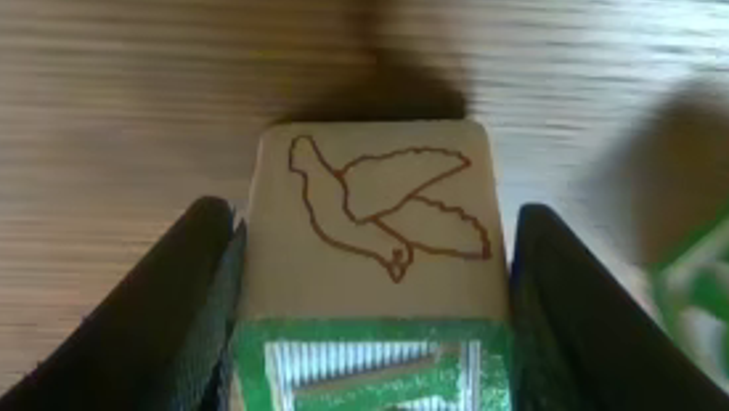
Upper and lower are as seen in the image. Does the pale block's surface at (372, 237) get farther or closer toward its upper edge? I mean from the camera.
farther
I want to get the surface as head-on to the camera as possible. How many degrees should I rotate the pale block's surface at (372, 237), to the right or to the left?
turn it 1° to the right
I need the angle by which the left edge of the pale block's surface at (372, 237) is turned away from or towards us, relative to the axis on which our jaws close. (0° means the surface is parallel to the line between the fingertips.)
1° away from us
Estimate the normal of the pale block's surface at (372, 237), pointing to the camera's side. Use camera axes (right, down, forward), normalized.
[-0.02, -0.72, -0.69]
